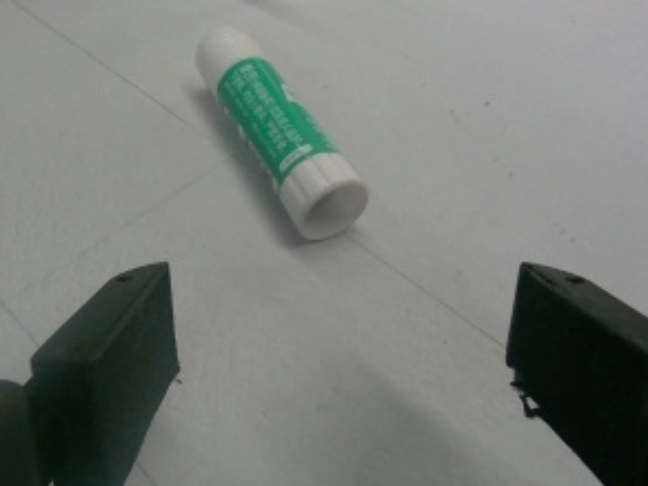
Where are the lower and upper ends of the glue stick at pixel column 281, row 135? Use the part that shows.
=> column 346, row 228 and column 209, row 33
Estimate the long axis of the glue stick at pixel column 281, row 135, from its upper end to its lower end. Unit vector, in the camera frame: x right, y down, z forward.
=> [0.48, 0.73, -0.48]
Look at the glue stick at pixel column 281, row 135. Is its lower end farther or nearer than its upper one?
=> nearer
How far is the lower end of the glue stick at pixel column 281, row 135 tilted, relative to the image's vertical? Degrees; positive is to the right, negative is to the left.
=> 35
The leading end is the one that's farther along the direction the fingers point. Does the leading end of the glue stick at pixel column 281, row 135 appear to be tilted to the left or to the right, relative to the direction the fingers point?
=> to the left
